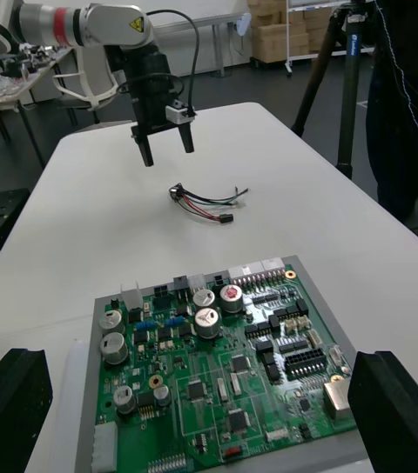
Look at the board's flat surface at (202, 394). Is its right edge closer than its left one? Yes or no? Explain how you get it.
Normal (right, down, forward): [-0.12, -0.77, -0.62]
Result: Yes.
